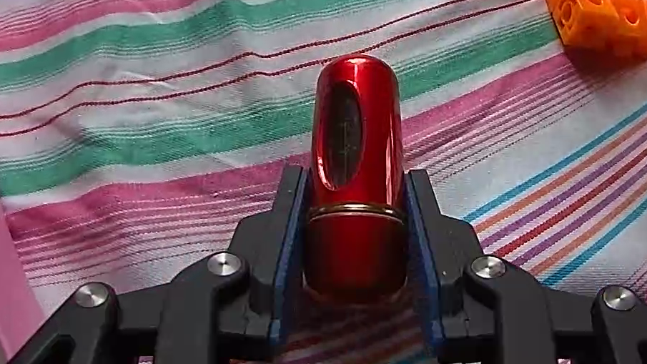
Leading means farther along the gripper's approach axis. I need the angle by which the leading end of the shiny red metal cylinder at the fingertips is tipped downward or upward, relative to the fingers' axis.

37 degrees upward.

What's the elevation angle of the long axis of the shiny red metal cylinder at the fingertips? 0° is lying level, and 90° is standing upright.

2 degrees.

